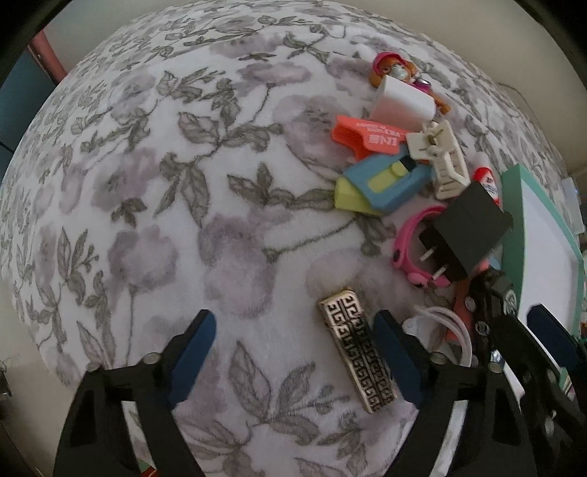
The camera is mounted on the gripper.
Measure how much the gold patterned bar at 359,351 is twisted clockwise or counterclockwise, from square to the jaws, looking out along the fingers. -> CCW by 25°.
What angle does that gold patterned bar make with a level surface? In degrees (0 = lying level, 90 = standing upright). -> 1°.
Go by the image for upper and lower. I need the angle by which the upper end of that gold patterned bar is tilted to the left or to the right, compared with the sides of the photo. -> Left by 22°.
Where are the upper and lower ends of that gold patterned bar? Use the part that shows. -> 335,293 and 381,409
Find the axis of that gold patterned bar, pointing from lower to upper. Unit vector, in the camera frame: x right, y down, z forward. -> [-0.39, -0.90, 0.20]
